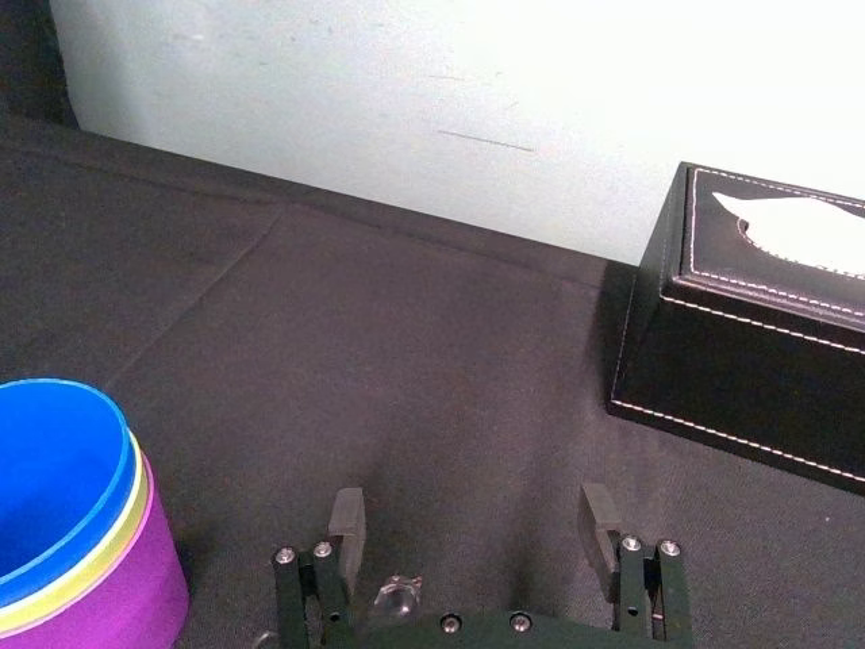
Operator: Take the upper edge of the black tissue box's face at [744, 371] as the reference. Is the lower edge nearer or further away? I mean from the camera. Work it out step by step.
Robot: Normal (right, down, forward): (-0.36, 0.63, -0.69)
Result: Further away.
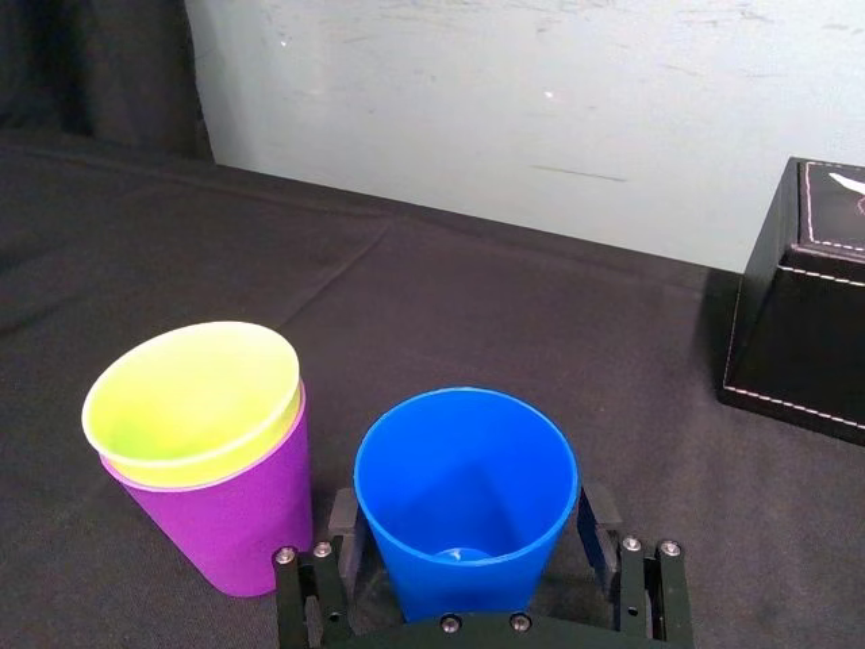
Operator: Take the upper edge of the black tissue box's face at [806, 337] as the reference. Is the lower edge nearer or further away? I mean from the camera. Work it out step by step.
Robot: Normal (right, down, forward): (-0.48, 0.54, -0.69)
Result: Further away.
